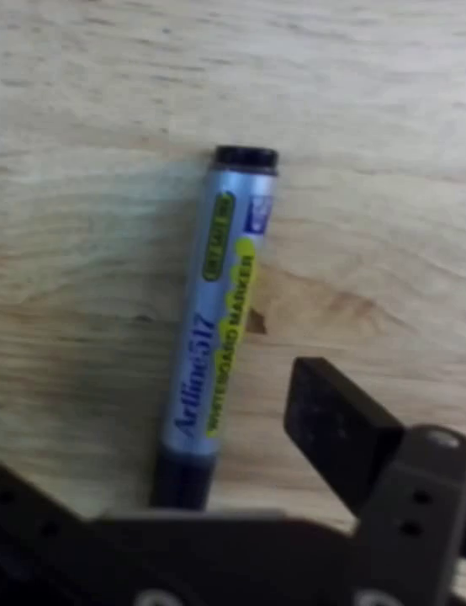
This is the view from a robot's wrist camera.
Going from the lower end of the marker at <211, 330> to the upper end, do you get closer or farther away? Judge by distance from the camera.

Closer

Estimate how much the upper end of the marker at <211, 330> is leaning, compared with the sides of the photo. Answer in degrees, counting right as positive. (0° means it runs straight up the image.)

12

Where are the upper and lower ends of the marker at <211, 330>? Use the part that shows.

<250, 147> and <172, 511>

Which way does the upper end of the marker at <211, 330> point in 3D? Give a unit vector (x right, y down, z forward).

(0.20, -0.95, -0.24)

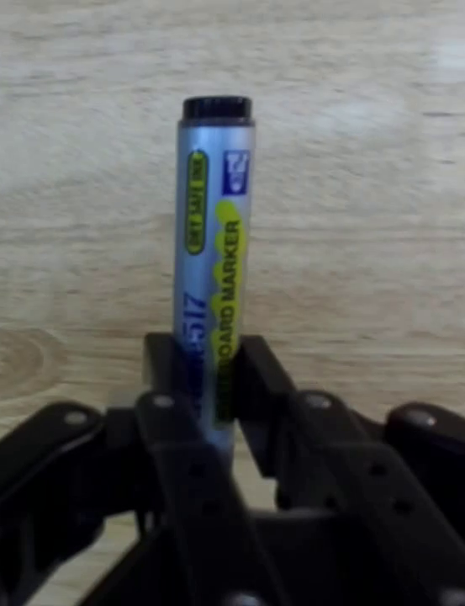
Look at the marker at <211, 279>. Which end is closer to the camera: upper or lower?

Upper

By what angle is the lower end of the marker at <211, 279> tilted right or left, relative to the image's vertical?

Left by 1°

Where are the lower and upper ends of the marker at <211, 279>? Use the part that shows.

<207, 457> and <216, 96>

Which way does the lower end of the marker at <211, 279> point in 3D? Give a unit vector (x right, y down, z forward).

(-0.03, 0.97, 0.26)

